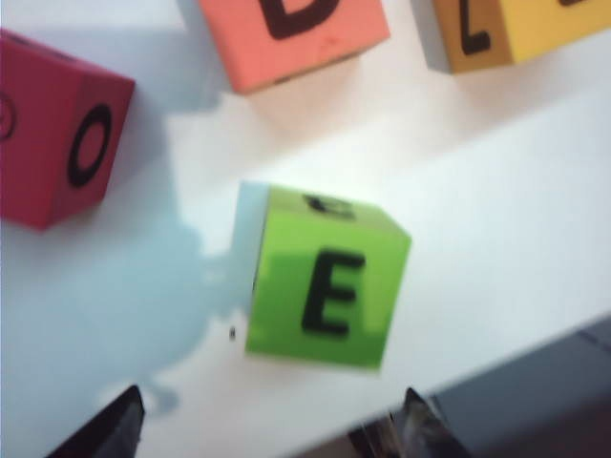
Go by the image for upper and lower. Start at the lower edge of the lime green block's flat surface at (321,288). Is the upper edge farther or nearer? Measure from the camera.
nearer
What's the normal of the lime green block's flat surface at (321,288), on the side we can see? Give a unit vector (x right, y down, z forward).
x=0.07, y=0.24, z=-0.97
